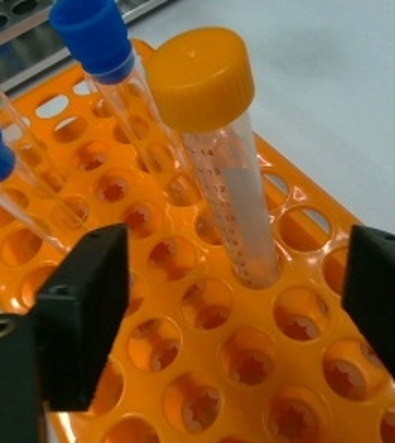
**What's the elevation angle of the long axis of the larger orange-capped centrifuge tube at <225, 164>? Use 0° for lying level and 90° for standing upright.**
83°

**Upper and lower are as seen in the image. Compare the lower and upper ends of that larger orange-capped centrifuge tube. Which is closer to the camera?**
upper

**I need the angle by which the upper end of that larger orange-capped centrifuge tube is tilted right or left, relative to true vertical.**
left by 6°

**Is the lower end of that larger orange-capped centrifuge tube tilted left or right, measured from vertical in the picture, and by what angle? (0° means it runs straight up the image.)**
right by 16°

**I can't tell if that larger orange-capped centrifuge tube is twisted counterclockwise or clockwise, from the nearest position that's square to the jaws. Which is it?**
counterclockwise

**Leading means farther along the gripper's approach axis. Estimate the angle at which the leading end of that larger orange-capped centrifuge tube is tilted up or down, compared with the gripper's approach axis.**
down by 52°

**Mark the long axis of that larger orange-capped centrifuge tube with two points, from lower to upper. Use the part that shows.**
<261, 287> and <186, 31>

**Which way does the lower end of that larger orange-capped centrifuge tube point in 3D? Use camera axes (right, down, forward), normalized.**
[0.25, 0.55, 0.80]

